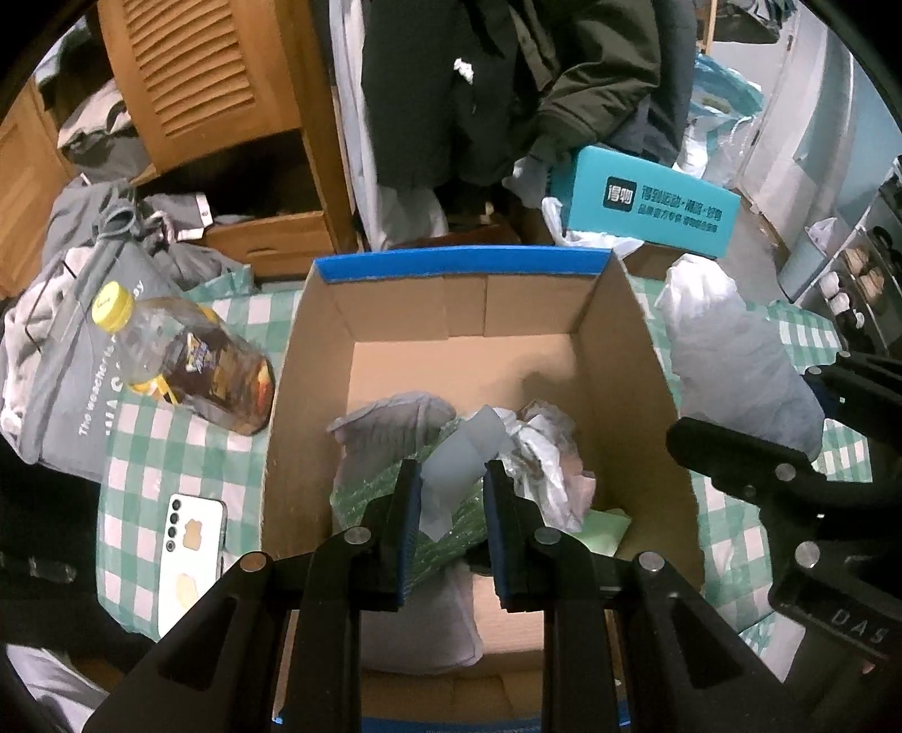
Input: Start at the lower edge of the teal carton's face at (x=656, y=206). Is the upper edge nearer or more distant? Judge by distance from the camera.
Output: nearer
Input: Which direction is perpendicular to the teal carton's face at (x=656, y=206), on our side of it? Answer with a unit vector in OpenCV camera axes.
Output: x=0.04, y=0.68, z=-0.73
